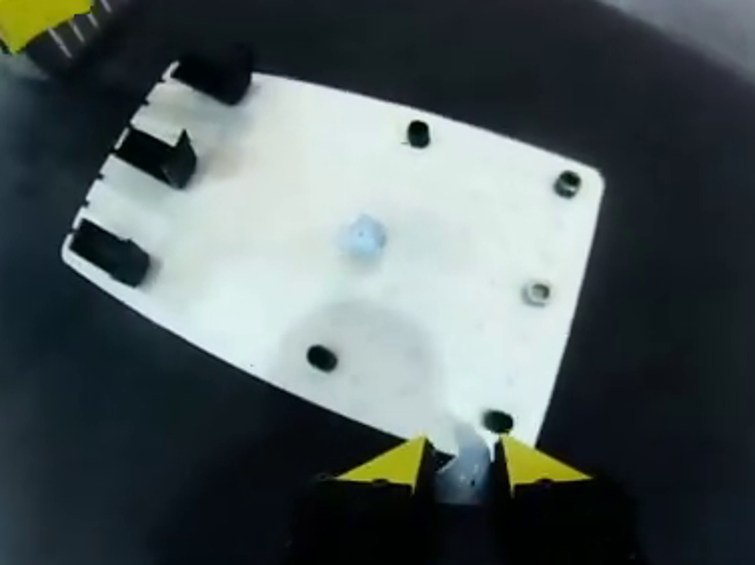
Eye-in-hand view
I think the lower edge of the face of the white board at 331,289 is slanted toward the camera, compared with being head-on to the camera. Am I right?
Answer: yes
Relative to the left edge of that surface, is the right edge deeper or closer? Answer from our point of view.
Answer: closer
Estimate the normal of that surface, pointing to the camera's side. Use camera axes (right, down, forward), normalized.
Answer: [-0.13, -0.26, -0.96]
